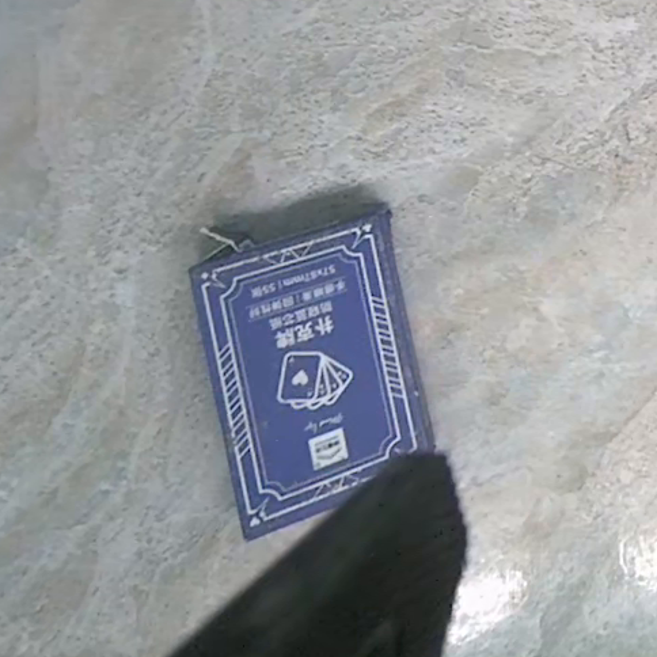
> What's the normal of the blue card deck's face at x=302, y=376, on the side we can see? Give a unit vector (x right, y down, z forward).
(-0.12, 0.18, -0.98)
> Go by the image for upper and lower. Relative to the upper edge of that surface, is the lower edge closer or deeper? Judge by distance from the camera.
deeper
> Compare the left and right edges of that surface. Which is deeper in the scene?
the left edge
